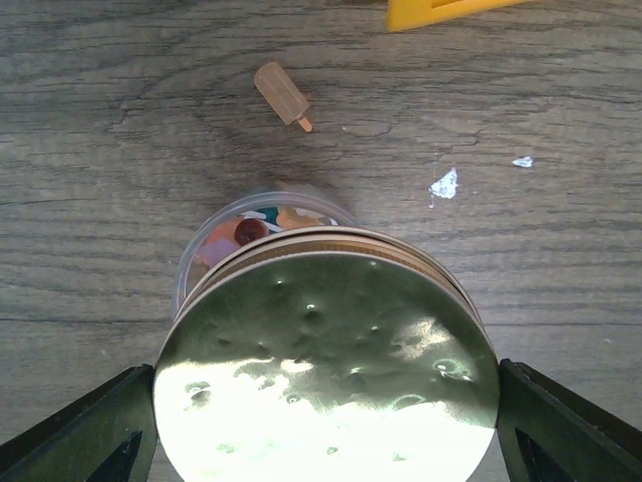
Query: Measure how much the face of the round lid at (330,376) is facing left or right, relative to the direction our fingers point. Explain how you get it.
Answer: Normal (right, down, forward): (0.01, 0.23, -0.97)
Fingers: (0.01, -0.41, 0.91)
Result: right by 1 degree
